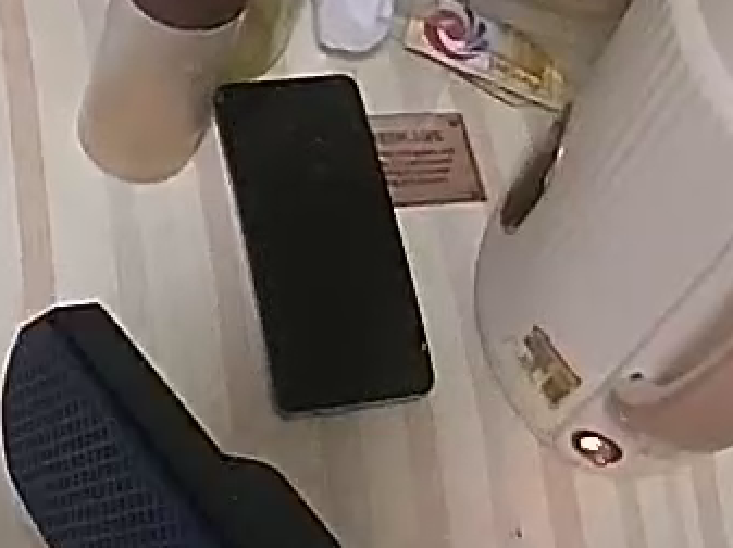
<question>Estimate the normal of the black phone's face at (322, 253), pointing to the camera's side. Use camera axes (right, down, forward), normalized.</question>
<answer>[0.32, -0.48, -0.82]</answer>
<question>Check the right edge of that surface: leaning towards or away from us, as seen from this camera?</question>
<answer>away</answer>
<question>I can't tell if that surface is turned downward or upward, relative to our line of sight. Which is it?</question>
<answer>up</answer>
